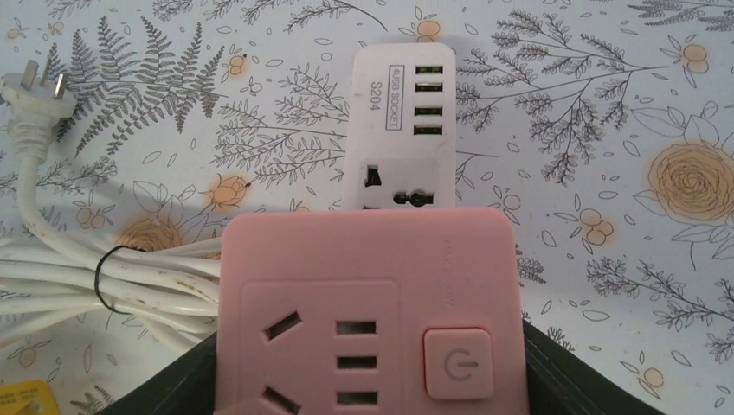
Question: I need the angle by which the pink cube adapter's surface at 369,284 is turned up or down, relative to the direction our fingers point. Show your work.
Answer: Normal (right, down, forward): x=-0.04, y=-0.16, z=-0.99
Fingers: x=0.03, y=-0.42, z=0.91
Result: 34° up

